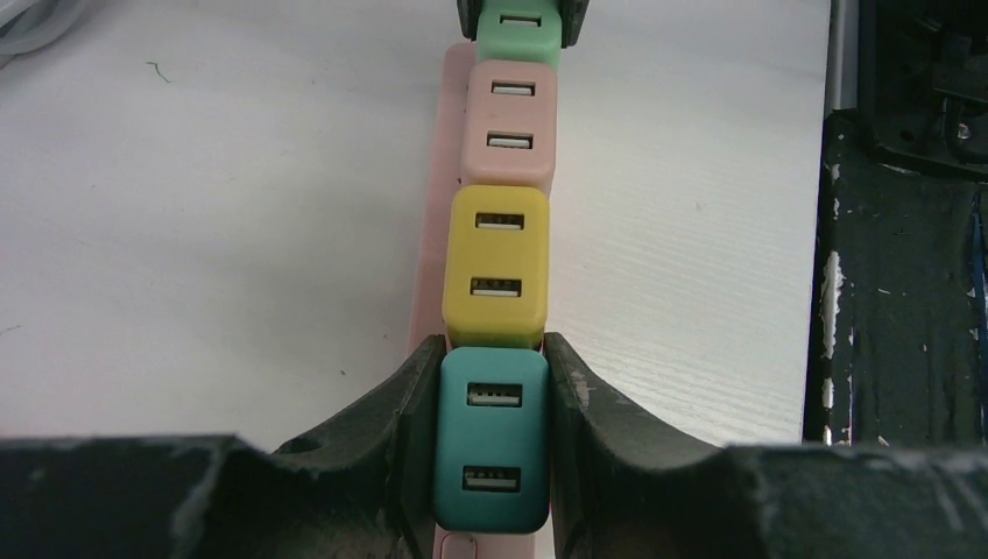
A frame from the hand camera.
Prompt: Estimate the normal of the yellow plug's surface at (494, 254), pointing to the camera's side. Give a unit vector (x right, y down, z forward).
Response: x=-0.02, y=-0.34, z=-0.94

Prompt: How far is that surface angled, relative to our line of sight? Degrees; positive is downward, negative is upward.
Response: -23

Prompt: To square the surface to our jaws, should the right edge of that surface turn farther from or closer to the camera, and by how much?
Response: turn it 1° farther from the camera

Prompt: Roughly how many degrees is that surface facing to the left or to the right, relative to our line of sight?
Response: 1° left

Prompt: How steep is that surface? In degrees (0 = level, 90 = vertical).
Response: 3°

